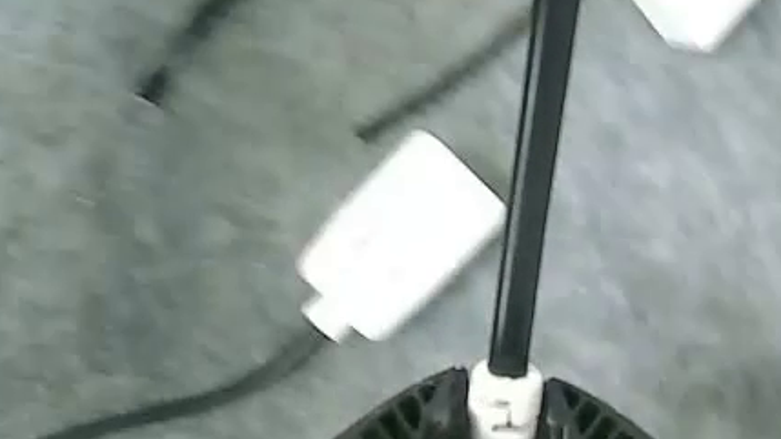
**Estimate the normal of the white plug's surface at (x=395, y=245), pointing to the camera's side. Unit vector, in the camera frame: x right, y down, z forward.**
(-0.16, -0.08, -0.98)

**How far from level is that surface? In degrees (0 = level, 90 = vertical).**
5 degrees.

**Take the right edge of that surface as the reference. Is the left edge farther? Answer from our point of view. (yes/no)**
Yes.

